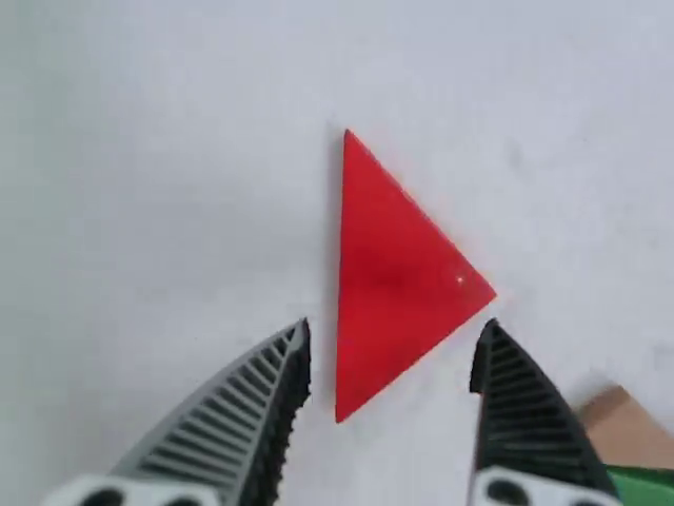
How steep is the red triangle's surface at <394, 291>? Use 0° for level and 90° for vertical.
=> 0 degrees
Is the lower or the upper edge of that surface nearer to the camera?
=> upper
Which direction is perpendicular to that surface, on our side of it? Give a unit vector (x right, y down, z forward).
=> (-0.03, 0.23, -0.97)
